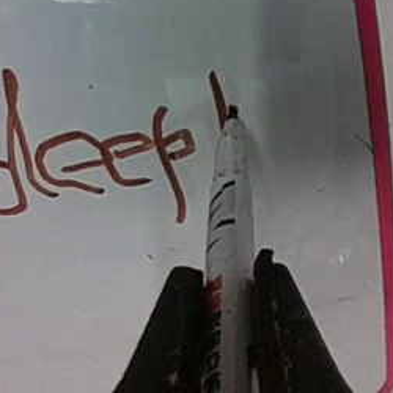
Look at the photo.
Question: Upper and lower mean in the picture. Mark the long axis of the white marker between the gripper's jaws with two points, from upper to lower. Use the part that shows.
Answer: (231, 106) and (228, 392)

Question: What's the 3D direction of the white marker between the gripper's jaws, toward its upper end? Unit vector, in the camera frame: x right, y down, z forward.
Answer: [0.07, -0.47, 0.88]

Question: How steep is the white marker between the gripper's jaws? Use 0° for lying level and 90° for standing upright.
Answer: 43°.

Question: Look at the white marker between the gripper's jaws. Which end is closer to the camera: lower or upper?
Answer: Lower.

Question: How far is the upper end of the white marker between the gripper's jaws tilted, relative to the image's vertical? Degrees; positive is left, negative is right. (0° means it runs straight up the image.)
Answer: -1

